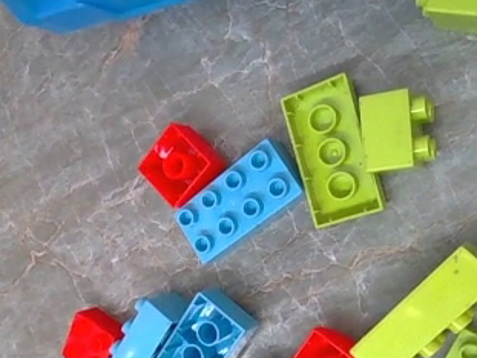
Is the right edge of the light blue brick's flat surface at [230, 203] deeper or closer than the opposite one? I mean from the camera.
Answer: closer
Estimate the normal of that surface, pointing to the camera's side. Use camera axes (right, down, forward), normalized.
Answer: (-0.43, -0.03, -0.90)
